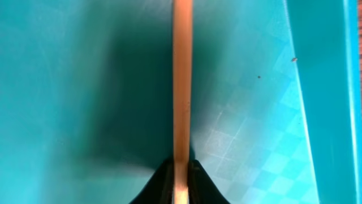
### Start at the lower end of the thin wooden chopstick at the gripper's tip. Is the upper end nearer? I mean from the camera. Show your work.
Ends: upper 183,0; lower 180,203
Axis, lower to upper (right, down, forward): x=0.01, y=-0.97, z=-0.26
Result: yes

